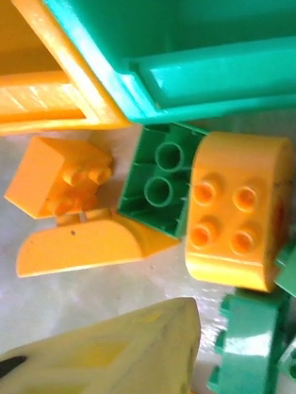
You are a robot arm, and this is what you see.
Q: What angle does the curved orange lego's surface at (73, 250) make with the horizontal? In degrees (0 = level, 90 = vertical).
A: 2 degrees
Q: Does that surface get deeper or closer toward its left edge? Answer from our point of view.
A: deeper
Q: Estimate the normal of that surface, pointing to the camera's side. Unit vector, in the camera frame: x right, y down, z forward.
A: (-0.56, 0.06, -0.82)
